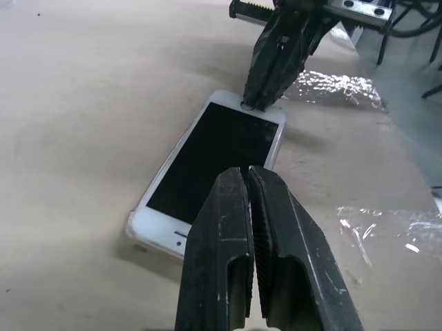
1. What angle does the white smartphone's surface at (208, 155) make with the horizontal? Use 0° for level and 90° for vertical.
3 deg
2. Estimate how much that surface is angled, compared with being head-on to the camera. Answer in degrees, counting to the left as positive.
-3
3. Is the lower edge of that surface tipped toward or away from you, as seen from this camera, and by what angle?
Toward by 38 deg
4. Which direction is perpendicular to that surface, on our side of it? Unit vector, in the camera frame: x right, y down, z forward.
[0.07, -0.59, -0.80]
